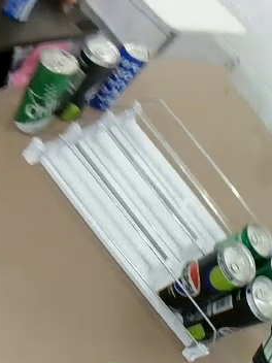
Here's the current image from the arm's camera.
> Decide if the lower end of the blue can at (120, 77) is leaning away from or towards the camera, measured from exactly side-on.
away
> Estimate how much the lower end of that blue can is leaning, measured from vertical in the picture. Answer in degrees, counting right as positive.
-35
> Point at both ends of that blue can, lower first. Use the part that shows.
(98, 110) and (143, 44)
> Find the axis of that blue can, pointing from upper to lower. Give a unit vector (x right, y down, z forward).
(-0.49, 0.56, 0.67)
